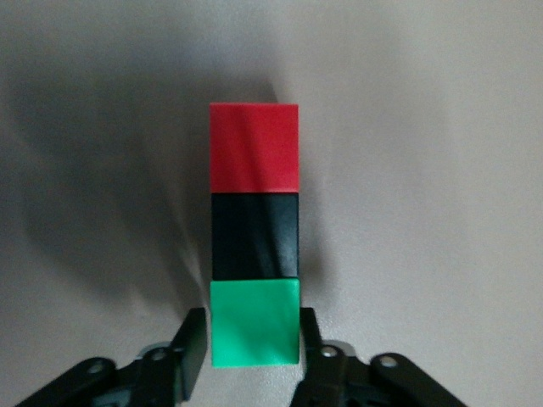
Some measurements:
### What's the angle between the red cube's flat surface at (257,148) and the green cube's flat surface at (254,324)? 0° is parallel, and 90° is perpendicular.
3 degrees

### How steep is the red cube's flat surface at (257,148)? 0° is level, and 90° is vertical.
1 degree

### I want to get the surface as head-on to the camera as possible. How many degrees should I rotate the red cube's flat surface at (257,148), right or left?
turn it left by 2 degrees

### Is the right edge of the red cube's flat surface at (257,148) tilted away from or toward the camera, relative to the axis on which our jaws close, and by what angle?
away from the camera by 4 degrees

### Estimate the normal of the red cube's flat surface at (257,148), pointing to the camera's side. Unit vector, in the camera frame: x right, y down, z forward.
(0.07, 0.04, -1.00)

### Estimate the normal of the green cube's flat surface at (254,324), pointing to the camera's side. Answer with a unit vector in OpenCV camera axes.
(0.11, 0.00, -0.99)

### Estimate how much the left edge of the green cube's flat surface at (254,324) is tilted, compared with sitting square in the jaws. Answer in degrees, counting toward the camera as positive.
6

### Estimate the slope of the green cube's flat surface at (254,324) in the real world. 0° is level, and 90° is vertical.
2 degrees

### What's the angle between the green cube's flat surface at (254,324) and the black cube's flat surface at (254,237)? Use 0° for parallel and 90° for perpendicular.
3 degrees

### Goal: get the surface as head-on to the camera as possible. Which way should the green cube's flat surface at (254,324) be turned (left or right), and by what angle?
turn it left by 4 degrees

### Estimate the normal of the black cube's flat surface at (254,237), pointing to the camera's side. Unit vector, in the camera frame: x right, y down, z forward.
(0.08, 0.05, -1.00)

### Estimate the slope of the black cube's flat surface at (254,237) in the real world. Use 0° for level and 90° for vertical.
1 degree

